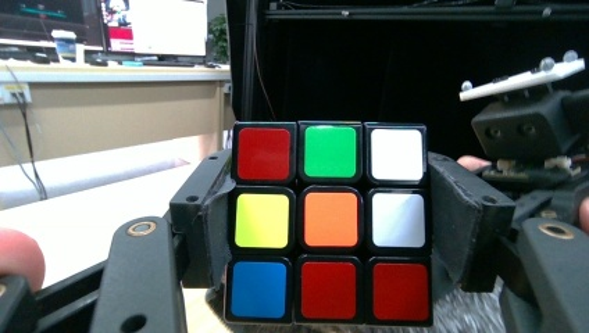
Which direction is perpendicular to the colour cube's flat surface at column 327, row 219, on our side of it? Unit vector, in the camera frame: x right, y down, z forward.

(-0.06, -0.09, -0.99)

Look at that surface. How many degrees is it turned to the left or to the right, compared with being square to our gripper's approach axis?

to the left by 4°

